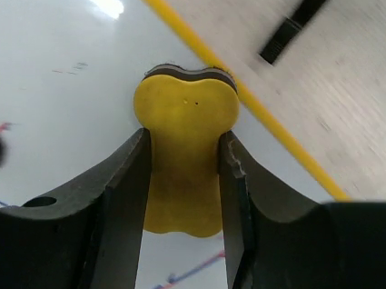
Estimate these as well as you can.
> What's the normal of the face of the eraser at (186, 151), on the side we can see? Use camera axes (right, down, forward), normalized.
[-0.05, 0.44, -0.90]
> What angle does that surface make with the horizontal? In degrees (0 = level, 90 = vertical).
22 degrees
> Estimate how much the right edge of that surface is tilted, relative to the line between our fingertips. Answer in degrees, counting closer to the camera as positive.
1
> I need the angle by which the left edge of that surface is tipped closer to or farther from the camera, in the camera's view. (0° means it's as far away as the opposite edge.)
4 degrees farther
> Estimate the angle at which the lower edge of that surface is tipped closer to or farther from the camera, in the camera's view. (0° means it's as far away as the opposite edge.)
27 degrees farther
